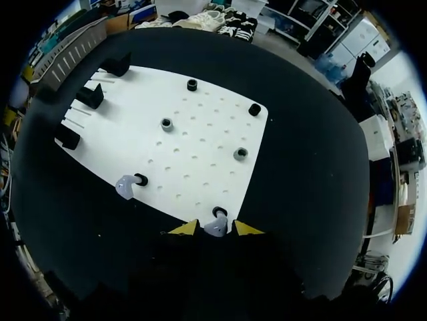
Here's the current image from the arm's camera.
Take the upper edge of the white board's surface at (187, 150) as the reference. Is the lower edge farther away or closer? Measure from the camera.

Closer.

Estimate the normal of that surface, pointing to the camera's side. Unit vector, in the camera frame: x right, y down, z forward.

[0.14, -0.23, -0.96]

